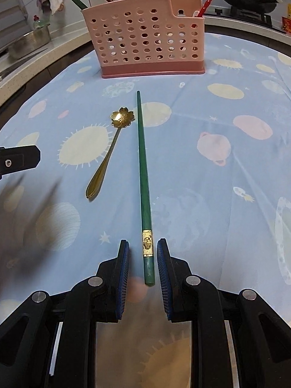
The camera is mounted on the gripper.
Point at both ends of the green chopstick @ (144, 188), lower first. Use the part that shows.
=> (150, 286) and (138, 91)
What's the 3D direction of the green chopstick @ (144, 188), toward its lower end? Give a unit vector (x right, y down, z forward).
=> (0.05, 0.86, -0.51)
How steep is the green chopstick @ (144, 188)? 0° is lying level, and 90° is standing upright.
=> 1°.
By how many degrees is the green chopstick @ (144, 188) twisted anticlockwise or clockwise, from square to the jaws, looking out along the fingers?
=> 4° anticlockwise.
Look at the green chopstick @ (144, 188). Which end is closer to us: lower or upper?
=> The lower end.
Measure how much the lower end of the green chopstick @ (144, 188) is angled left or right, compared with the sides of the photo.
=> 3° right.
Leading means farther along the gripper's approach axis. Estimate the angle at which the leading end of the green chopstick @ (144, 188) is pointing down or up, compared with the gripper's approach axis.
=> 46° up.
